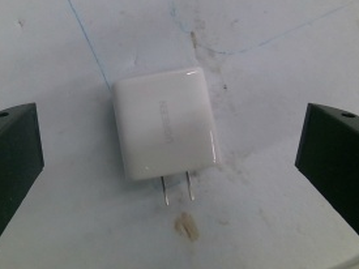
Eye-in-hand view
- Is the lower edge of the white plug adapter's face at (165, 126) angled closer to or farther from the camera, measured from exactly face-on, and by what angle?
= closer to the camera by 4 degrees
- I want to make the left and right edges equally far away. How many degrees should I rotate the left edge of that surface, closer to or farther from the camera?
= turn it farther from the camera by 1 degree
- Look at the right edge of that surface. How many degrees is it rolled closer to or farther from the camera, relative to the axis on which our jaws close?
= closer to the camera by 3 degrees
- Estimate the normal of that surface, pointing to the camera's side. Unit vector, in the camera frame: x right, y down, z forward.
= (0.07, -0.05, -1.00)
